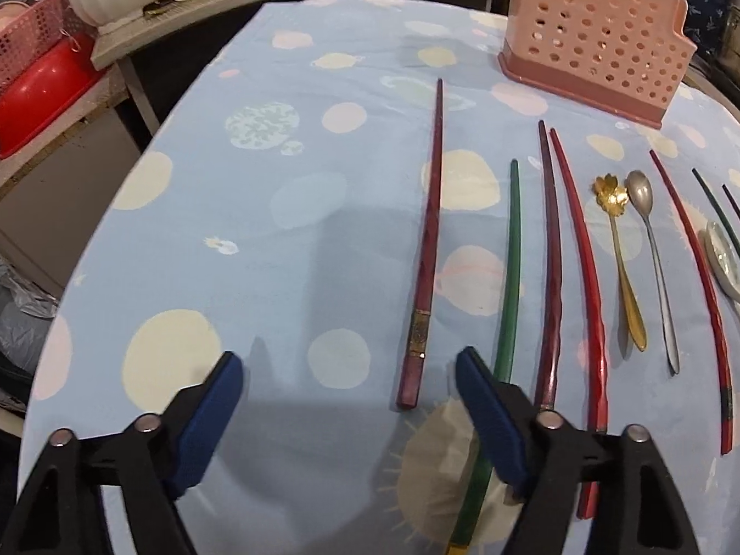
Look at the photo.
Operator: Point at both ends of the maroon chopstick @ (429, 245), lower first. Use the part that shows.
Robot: (404, 410) and (439, 79)
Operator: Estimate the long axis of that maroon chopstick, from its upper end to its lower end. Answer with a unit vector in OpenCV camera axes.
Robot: (-0.19, 0.87, -0.47)
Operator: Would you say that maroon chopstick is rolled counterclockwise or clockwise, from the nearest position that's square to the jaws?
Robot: clockwise
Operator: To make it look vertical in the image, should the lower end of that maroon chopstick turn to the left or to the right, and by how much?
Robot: turn it 6 degrees to the right
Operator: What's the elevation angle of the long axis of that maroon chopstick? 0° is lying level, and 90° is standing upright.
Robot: 0 degrees
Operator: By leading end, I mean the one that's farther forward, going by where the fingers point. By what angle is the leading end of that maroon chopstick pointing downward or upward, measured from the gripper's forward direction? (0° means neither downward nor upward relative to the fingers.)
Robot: 45 degrees upward
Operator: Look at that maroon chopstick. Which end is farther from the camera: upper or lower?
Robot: the upper end
